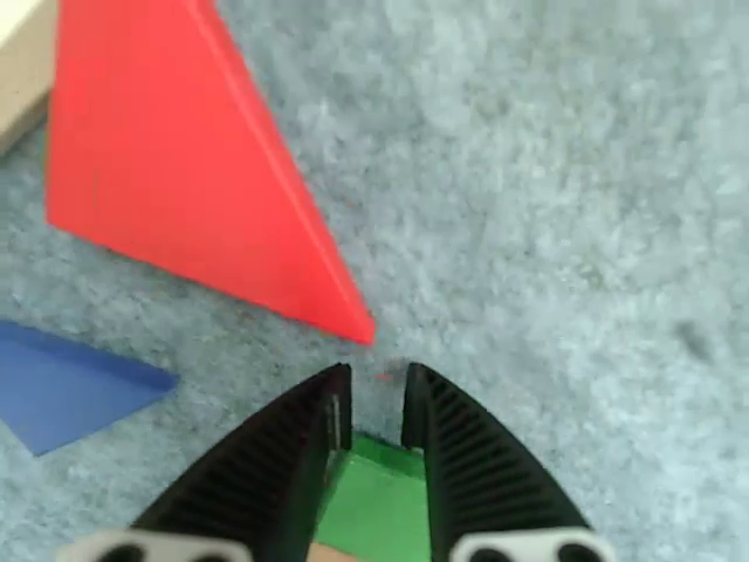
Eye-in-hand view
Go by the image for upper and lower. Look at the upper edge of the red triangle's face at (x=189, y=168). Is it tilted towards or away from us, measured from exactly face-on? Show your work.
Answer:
Normal (right, down, forward): x=-0.14, y=0.48, z=-0.87
Result: towards
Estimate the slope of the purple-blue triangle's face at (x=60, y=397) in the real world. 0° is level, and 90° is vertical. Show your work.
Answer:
Normal (right, down, forward): x=-0.13, y=0.41, z=-0.90
Up: x=-0.13, y=0.44, z=-0.89
Result: 2 deg
